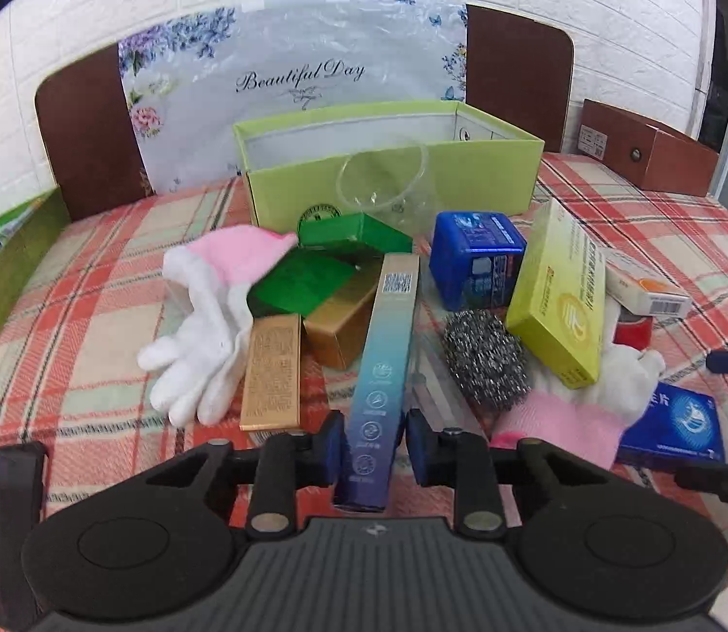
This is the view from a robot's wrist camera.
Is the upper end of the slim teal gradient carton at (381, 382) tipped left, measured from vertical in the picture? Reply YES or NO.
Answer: NO
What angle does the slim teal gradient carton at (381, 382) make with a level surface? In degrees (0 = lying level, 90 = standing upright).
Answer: 2°
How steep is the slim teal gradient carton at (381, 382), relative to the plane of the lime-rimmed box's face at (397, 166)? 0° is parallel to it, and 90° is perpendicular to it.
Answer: 58°
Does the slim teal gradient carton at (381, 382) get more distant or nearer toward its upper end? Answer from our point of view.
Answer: more distant
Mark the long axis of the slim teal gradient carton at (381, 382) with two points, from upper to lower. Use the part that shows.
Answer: (404, 252) and (357, 511)
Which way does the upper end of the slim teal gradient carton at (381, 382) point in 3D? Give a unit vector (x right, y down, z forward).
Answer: [0.18, -0.72, 0.67]
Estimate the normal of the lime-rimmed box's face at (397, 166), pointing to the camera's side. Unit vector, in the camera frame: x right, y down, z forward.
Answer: [0.36, 0.66, -0.65]
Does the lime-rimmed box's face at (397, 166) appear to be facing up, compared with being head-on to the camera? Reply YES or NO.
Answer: NO
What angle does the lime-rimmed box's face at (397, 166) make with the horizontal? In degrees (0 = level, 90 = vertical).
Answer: 89°
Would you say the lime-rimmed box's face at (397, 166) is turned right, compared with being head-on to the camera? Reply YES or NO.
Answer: YES
